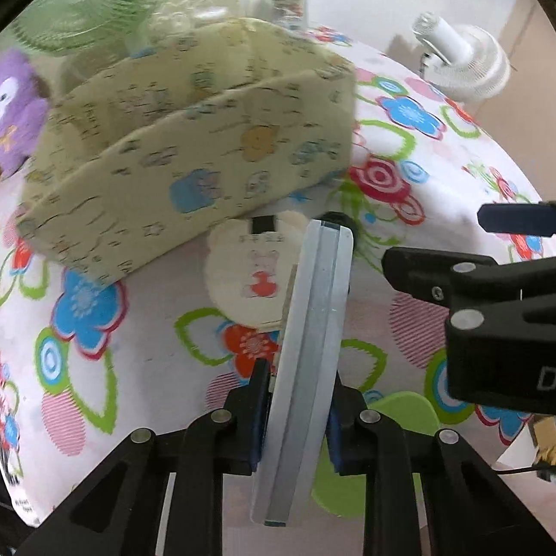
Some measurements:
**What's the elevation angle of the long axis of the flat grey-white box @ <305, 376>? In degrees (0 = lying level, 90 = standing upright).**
0 deg.

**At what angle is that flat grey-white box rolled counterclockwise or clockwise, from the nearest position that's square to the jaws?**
11 deg CW.

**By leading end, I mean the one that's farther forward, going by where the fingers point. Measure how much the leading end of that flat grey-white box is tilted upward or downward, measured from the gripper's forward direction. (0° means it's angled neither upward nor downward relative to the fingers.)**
60 deg up.

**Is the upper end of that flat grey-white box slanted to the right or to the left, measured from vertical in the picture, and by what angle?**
10 deg right.

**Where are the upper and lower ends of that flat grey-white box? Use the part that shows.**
<329, 221> and <275, 527>

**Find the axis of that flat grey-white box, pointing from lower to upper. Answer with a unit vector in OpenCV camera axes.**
x=0.19, y=-0.93, z=0.32

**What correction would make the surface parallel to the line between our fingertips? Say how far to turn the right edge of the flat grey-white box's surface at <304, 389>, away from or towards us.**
Turn it 2 deg towards us.

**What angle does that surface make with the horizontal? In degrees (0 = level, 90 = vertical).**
1 deg.

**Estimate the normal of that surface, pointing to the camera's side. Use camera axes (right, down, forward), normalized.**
x=-0.01, y=-0.32, z=-0.95

